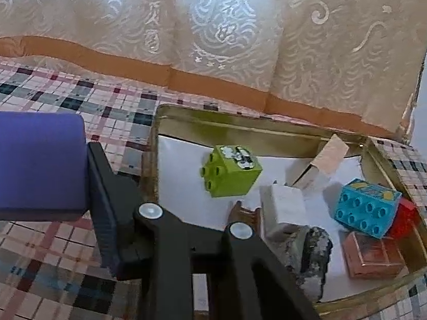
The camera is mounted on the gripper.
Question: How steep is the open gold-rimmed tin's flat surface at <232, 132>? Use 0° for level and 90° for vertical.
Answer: 79 degrees

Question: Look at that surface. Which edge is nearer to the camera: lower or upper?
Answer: The upper edge

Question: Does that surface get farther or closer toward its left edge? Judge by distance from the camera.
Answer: Closer

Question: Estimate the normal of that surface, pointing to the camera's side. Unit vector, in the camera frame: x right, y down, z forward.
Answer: (0.27, 0.48, -0.84)

